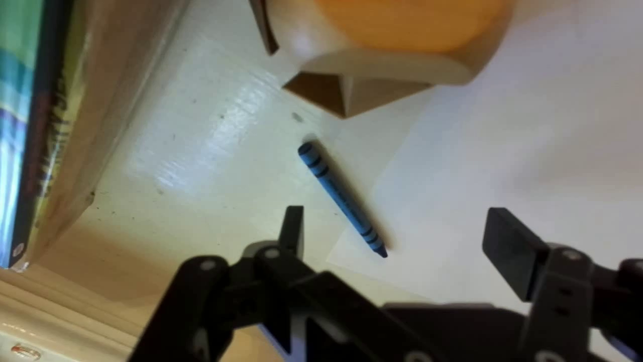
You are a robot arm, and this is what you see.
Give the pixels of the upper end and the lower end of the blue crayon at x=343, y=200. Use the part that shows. x=301, y=145 and x=386, y=257
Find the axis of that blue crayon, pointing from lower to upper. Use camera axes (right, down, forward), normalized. [-0.53, -0.69, -0.49]
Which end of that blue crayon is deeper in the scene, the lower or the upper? lower
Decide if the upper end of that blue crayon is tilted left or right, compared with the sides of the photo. left
